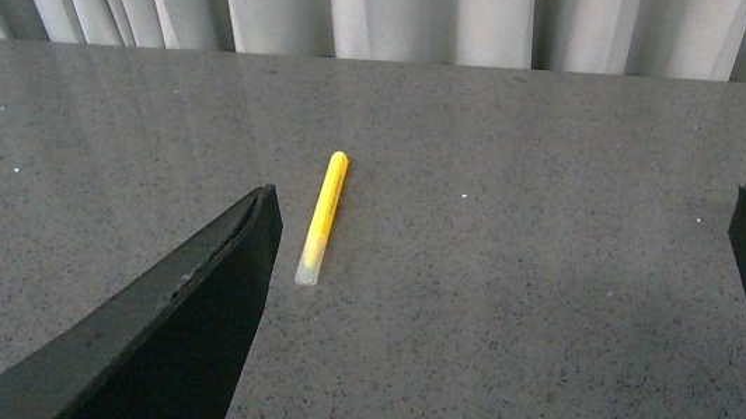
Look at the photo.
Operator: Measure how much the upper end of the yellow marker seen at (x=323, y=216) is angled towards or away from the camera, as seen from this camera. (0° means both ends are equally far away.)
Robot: 42 degrees away
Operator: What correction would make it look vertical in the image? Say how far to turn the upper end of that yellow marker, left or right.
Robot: turn it 16 degrees left
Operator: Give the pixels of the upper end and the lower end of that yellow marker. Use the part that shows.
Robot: (x=341, y=152) and (x=303, y=285)
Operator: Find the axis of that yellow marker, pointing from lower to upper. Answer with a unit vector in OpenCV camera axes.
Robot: x=0.13, y=-0.72, z=0.69
